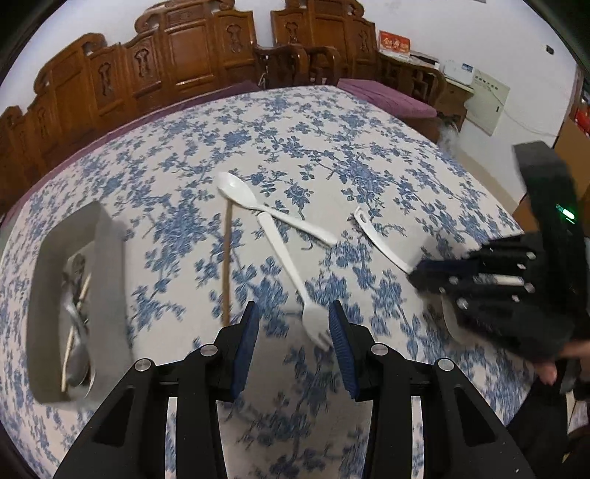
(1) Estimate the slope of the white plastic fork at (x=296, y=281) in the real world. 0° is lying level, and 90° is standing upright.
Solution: 2 degrees.
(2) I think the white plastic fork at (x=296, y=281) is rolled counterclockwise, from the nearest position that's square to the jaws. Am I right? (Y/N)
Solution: Y
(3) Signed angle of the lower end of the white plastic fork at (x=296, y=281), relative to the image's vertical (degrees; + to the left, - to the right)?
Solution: -27
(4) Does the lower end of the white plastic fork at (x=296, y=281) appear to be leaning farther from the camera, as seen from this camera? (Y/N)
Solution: N
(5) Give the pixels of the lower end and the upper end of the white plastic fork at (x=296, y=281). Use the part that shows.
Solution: (x=330, y=349) and (x=262, y=212)
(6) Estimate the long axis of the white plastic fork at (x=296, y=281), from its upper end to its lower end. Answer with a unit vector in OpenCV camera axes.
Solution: [0.41, 0.75, -0.52]
